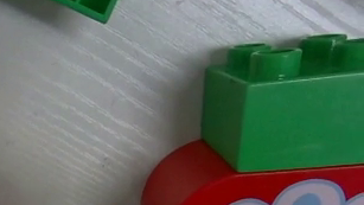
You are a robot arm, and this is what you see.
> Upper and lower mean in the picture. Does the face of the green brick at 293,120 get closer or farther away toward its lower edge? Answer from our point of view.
Farther away.
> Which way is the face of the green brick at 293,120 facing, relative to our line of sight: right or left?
Right.
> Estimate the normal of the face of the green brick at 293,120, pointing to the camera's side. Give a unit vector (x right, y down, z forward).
[0.22, 0.16, -0.96]
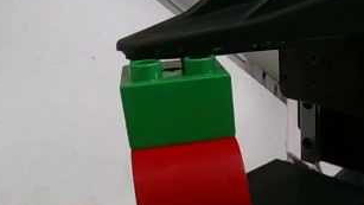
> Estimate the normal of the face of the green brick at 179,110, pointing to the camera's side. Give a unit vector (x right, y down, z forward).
[0.03, 0.25, -0.97]
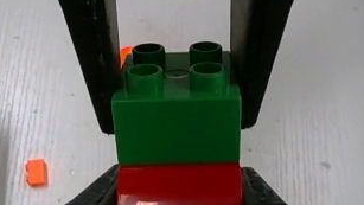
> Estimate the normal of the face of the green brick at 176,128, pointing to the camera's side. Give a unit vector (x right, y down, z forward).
[-0.02, 0.44, -0.90]
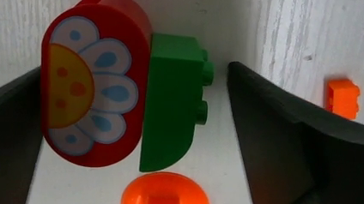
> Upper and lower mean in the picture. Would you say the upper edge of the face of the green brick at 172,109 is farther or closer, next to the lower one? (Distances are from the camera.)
Closer.
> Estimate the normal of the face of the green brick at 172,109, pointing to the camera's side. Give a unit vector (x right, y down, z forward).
[0.09, 0.42, -0.90]
